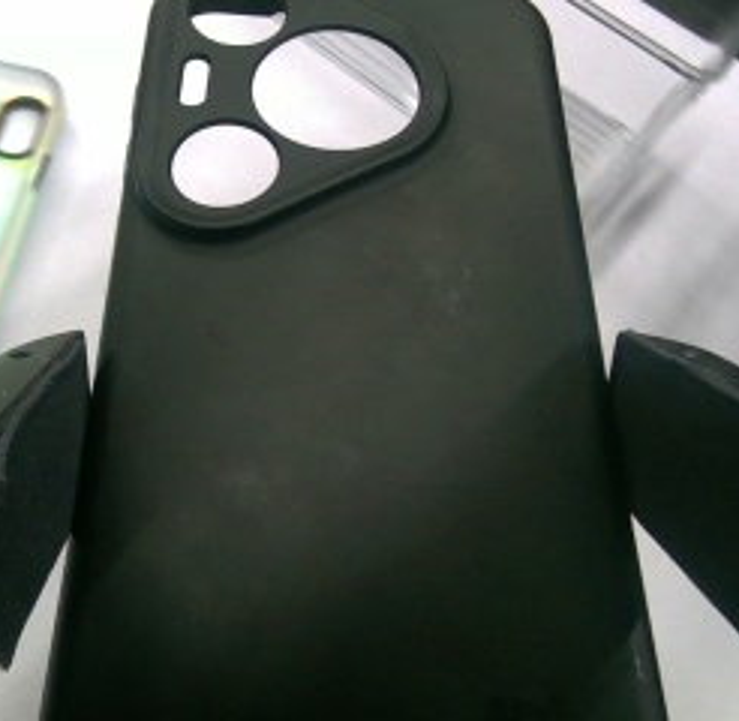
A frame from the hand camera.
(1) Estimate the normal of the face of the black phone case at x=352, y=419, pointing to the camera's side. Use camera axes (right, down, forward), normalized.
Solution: (0.14, -0.37, -0.92)
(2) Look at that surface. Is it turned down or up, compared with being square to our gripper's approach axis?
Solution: up
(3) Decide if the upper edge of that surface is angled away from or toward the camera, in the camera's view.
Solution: away
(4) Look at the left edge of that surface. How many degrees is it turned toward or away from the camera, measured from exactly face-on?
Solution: 7 degrees toward
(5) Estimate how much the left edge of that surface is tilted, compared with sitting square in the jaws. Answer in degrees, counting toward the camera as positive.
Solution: 1
